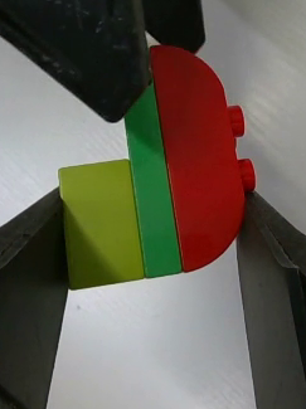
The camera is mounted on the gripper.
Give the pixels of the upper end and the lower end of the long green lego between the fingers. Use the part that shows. (138, 86) and (163, 275)
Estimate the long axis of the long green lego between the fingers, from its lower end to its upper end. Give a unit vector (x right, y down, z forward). (-0.14, -0.98, 0.14)
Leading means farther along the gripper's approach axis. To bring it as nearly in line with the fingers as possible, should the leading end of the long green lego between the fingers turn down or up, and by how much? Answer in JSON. {"turn": "down", "degrees": 25}
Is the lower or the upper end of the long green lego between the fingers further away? Upper.
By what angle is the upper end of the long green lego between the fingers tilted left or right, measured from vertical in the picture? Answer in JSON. {"direction": "left", "degrees": 8}
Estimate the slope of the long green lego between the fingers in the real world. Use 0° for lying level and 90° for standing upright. 9°.
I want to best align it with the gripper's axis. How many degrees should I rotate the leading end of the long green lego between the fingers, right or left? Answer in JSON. {"turn": "right", "degrees": 9}
